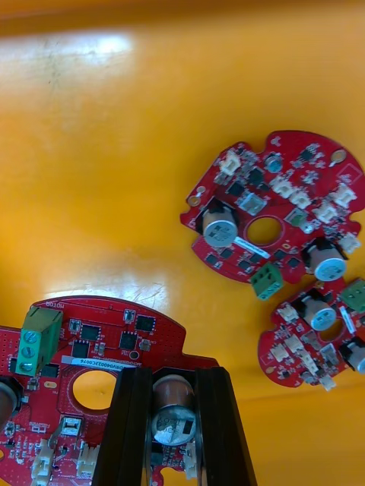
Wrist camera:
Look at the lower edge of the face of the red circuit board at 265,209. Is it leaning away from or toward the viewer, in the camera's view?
away from the viewer
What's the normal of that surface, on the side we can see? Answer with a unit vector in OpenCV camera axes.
(0.00, 0.60, -0.80)
